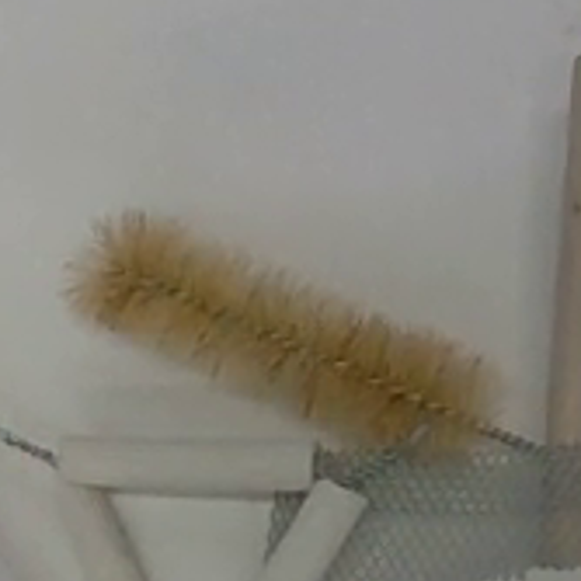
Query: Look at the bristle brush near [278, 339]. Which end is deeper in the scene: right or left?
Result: left
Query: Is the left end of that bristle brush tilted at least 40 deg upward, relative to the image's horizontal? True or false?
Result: false
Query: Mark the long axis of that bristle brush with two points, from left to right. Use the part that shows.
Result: [80, 253] and [487, 429]
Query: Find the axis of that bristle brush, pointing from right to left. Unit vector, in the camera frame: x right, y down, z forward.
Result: (-0.86, -0.38, 0.33)
